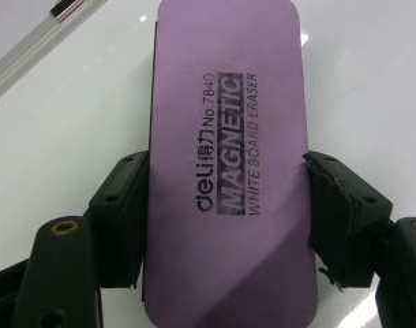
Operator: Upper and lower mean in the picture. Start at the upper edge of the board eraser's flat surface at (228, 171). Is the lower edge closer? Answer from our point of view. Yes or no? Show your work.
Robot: Normal (right, down, forward): (0.07, -0.20, -0.98)
Result: Yes.
